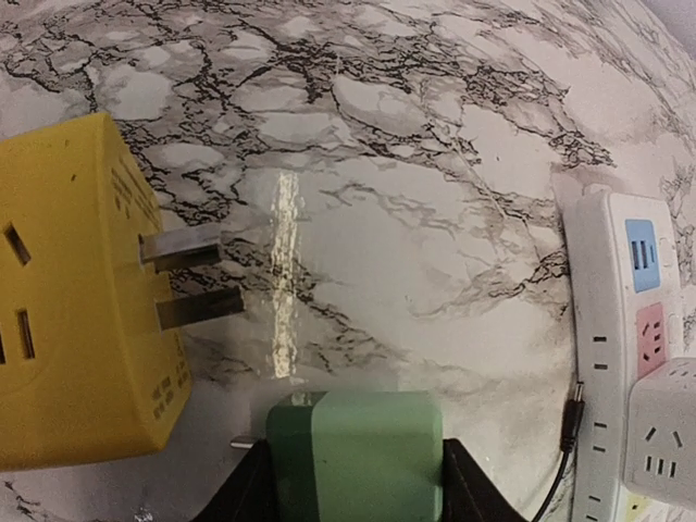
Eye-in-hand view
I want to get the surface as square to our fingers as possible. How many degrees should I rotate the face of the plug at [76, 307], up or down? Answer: Turn it 31 degrees down.
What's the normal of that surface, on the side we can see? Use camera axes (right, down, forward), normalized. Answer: [0.31, -0.13, -0.94]
